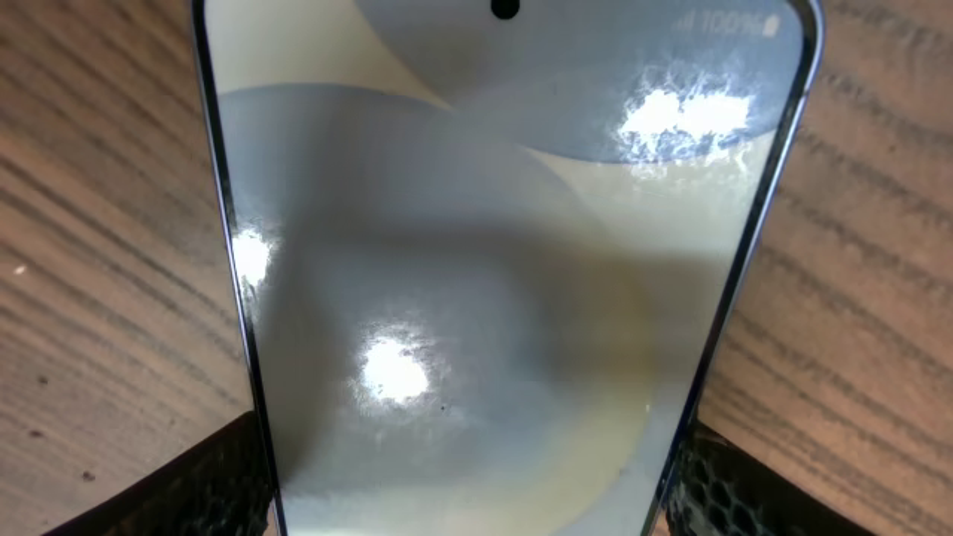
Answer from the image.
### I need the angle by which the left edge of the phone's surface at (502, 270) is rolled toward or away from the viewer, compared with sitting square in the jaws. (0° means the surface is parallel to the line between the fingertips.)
0°

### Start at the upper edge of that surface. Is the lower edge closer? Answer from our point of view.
no

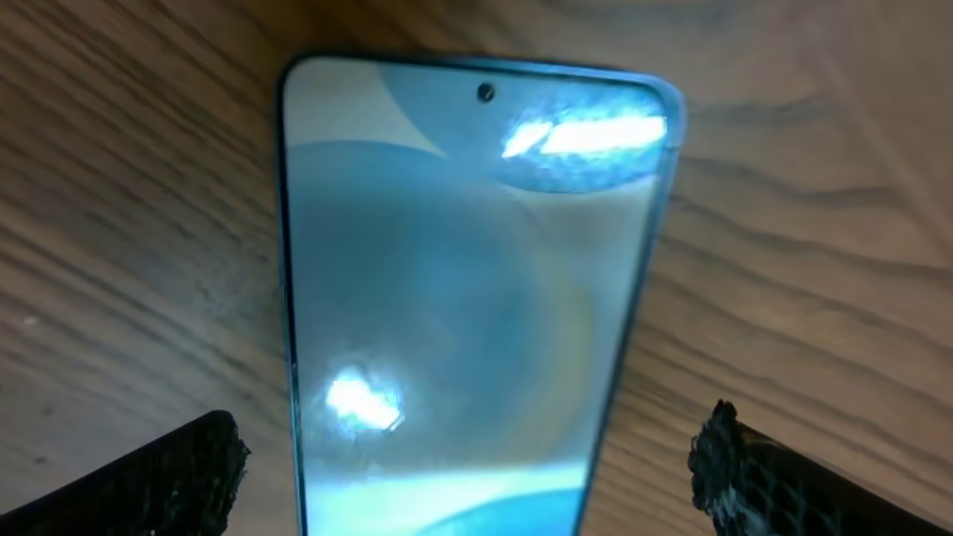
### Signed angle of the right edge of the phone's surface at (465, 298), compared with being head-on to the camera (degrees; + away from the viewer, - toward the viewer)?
5

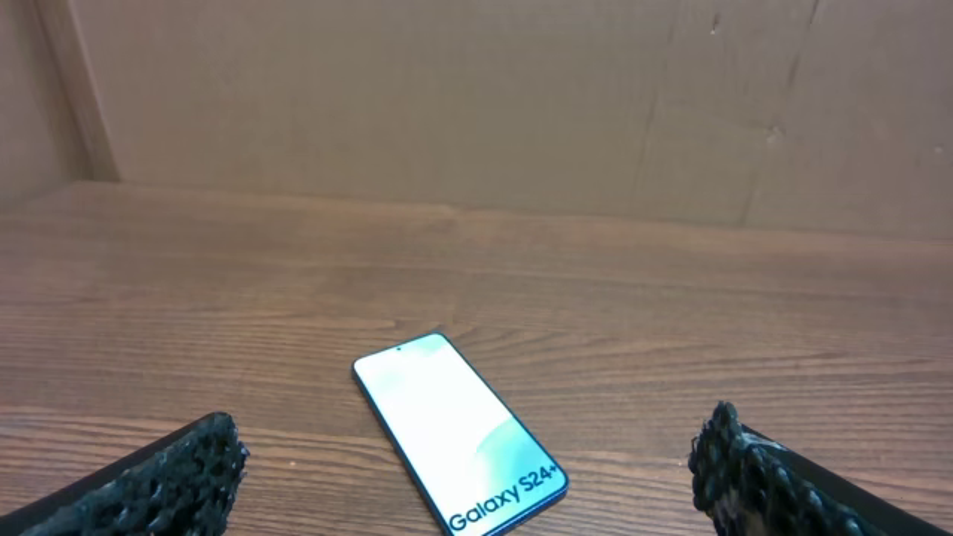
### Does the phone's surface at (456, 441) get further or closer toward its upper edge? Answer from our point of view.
further

